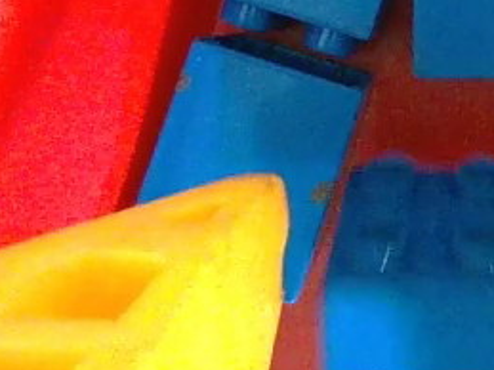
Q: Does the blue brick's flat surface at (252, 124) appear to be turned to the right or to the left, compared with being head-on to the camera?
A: left
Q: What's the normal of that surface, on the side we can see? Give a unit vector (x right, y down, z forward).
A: x=-0.23, y=0.20, z=-0.95
